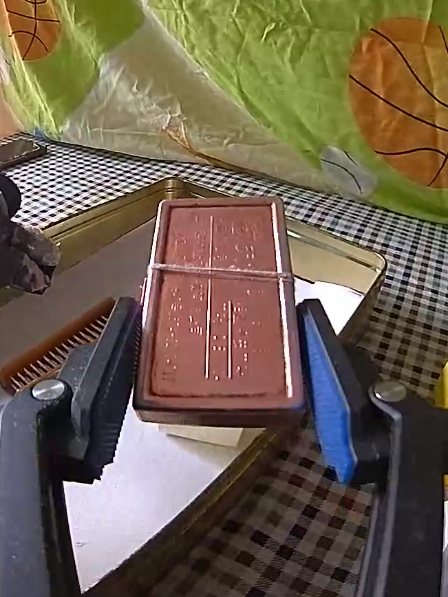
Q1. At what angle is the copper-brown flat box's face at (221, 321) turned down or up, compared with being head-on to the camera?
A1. 29 deg up

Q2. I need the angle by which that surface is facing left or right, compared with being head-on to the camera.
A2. 3 deg left

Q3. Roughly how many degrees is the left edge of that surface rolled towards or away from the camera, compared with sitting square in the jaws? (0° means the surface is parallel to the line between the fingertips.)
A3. 4 deg away

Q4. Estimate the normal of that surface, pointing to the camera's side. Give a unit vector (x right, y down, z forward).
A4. [-0.05, -0.53, -0.85]

